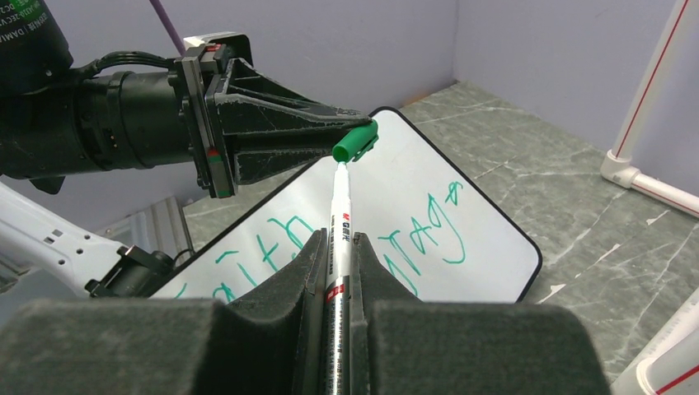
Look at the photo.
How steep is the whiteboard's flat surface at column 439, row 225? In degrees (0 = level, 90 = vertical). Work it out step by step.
Normal (right, down, forward): (0.27, -0.37, -0.89)
Up: (-0.15, -0.70, -0.70)
Result: 33 degrees
